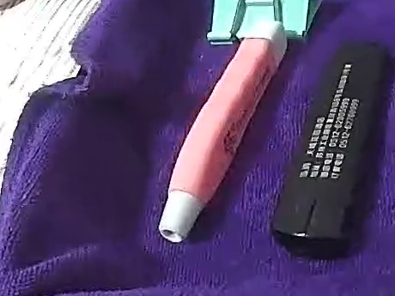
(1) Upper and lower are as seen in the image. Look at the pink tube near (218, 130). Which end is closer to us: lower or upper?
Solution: the lower end
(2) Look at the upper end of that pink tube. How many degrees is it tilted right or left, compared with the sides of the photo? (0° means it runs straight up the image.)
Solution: 26 degrees right
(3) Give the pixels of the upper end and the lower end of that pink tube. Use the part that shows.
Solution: (277, 23) and (169, 242)
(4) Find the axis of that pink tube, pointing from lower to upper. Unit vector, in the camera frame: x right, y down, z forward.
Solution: x=0.38, y=-0.77, z=0.52
